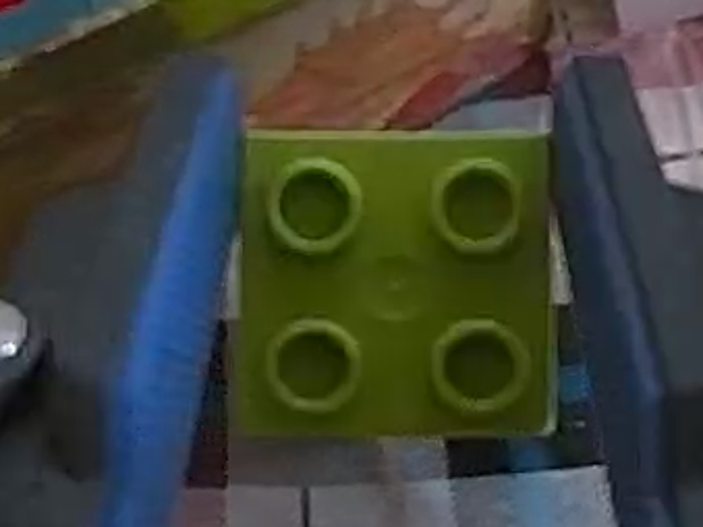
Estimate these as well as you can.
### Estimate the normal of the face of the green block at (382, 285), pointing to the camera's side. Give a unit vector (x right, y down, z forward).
x=-0.11, y=0.13, z=-0.99

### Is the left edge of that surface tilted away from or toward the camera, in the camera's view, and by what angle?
away by 5 degrees

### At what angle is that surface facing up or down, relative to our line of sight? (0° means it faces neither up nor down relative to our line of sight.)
down by 9 degrees

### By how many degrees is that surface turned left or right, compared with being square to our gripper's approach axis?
left by 6 degrees

